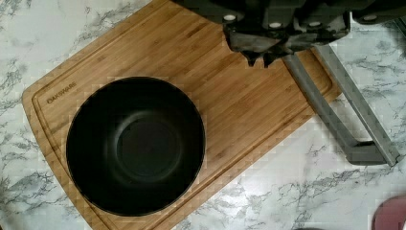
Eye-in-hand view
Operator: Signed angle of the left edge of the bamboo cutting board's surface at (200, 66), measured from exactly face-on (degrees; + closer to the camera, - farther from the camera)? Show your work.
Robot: Normal (right, down, forward): x=-0.05, y=-0.21, z=-0.98
Result: -4
